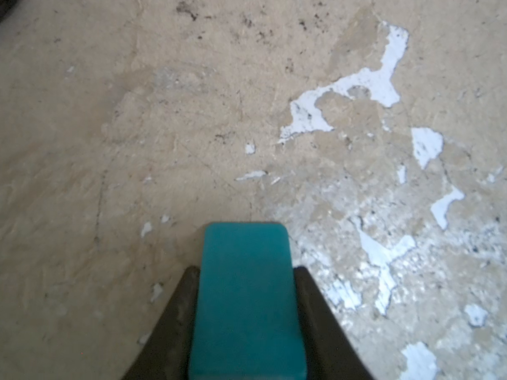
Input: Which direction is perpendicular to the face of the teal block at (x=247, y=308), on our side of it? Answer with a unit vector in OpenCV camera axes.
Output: [0.10, -0.61, -0.78]
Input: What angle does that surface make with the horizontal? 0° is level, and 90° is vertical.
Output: 40 degrees.
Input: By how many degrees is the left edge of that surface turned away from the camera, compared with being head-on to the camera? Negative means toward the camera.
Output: -5
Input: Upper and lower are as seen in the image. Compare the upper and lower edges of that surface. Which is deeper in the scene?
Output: Upper.
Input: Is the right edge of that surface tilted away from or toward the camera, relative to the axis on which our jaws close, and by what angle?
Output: 4 degrees away.
